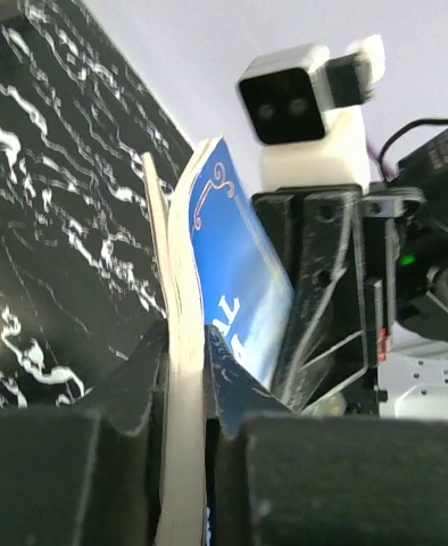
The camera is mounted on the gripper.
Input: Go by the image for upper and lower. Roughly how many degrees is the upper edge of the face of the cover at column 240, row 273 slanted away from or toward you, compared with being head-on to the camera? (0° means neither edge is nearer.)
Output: 2° toward me
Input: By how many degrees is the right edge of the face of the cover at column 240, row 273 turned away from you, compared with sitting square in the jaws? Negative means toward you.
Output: 52
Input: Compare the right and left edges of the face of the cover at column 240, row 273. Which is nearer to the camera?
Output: The left edge
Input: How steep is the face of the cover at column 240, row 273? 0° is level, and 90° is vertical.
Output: 20°
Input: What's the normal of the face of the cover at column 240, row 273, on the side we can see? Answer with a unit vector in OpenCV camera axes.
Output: x=0.84, y=0.02, z=-0.55
